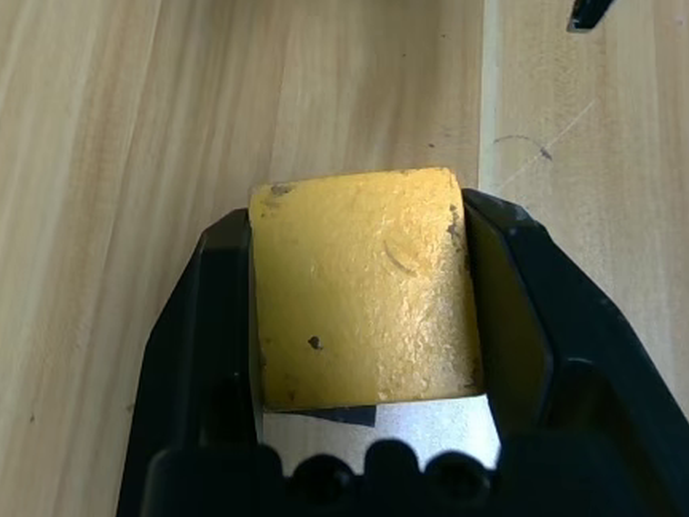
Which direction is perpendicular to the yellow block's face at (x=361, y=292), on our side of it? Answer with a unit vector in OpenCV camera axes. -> [-0.01, -0.10, -0.99]
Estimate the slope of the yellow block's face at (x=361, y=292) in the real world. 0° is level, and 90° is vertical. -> 6°
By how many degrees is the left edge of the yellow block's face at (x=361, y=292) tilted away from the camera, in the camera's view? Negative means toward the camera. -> -1
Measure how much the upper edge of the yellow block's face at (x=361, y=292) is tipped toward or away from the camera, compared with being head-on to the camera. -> 3° away from the camera
